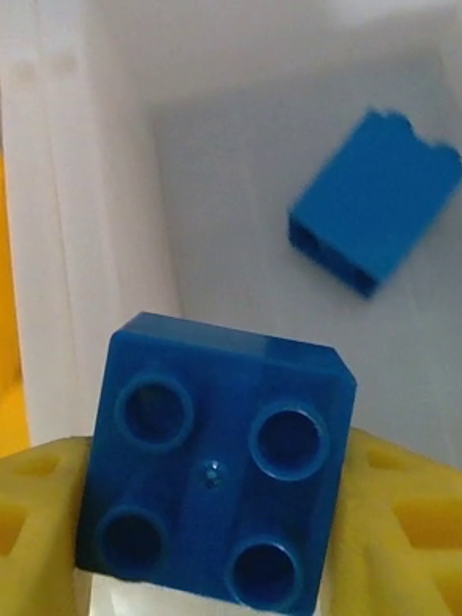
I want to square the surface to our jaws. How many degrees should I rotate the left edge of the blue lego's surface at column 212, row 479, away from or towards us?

turn it towards us by 7 degrees

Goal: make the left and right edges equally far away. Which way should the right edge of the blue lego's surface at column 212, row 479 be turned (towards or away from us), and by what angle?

turn it away from us by 7 degrees

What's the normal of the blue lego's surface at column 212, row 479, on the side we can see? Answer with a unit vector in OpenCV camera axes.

(-0.08, 0.05, -1.00)

